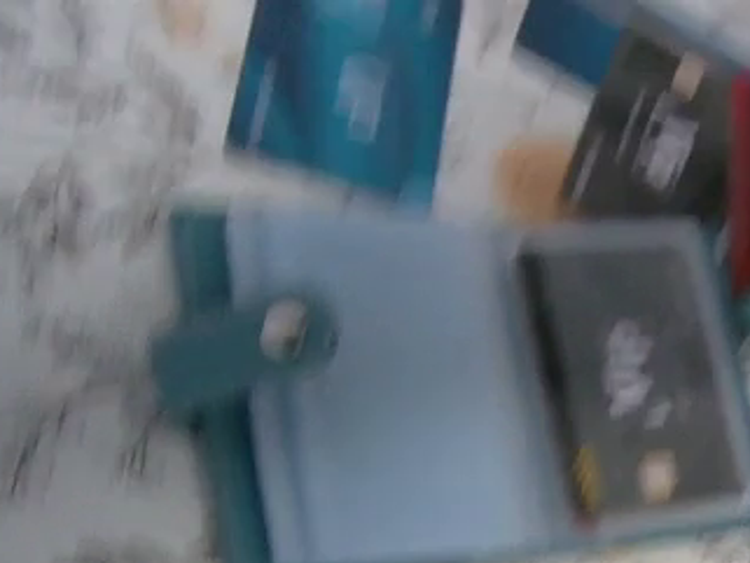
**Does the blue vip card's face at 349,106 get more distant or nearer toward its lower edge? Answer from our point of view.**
nearer

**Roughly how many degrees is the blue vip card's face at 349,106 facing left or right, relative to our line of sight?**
right by 13°

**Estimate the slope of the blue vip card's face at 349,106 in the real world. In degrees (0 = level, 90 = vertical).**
0°

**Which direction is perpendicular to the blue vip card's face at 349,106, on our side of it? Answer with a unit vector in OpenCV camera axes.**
x=0.18, y=-0.44, z=-0.88

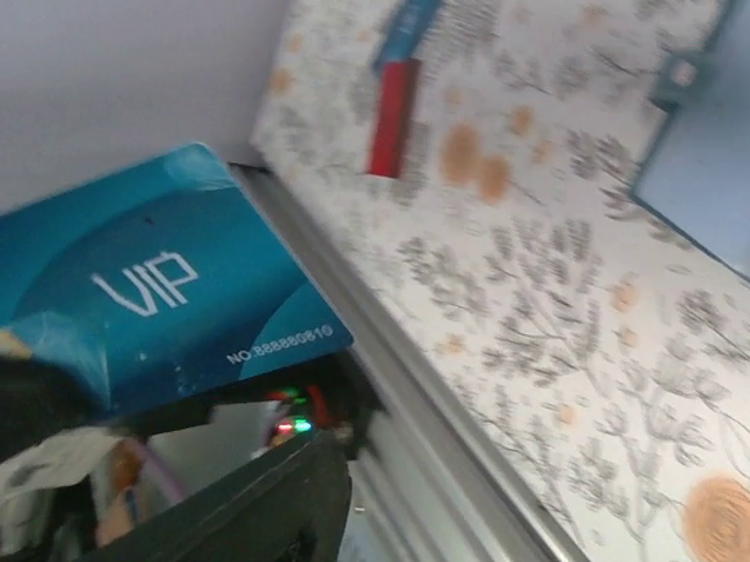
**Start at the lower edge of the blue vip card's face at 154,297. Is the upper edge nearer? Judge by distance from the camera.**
yes

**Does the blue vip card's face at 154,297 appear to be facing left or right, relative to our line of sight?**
left

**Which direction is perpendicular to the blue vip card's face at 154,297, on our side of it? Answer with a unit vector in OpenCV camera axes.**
x=-0.26, y=0.54, z=-0.80

